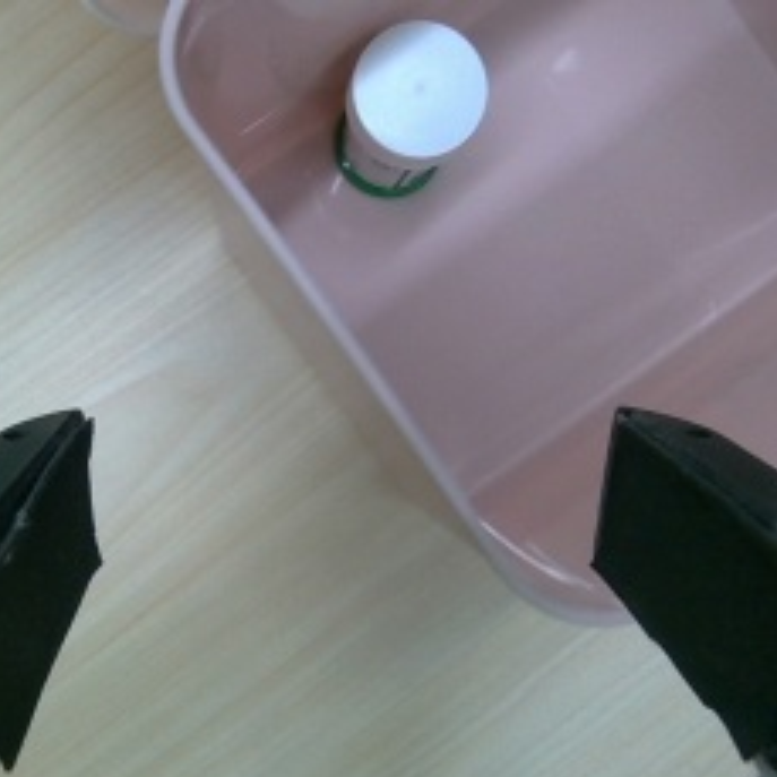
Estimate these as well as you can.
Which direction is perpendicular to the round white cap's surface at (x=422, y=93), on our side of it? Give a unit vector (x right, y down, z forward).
(0.18, -0.01, -0.98)
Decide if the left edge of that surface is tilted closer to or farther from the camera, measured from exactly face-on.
Closer to the camera.
